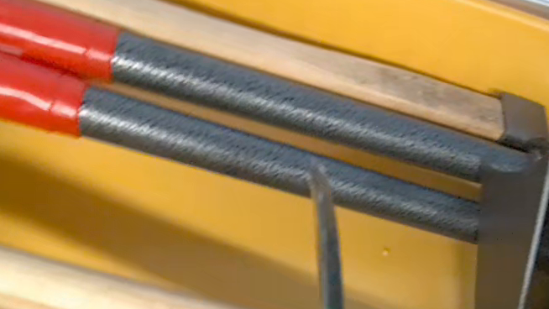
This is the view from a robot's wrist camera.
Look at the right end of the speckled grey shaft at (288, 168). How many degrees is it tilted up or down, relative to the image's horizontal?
down by 16 deg

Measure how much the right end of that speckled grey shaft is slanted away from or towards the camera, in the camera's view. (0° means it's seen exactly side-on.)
away by 11 deg

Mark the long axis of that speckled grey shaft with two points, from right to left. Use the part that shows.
(480, 224) and (80, 107)

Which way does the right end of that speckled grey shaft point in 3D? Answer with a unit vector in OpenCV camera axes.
(0.96, 0.25, 0.14)

